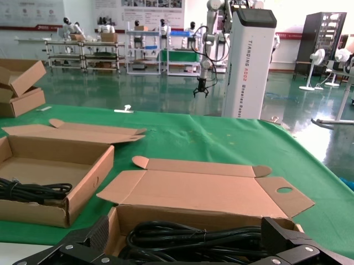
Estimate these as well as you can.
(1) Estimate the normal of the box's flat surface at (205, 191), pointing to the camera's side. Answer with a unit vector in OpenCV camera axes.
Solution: (0.05, -0.99, -0.15)
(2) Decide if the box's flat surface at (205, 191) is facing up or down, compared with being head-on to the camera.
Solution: Up.
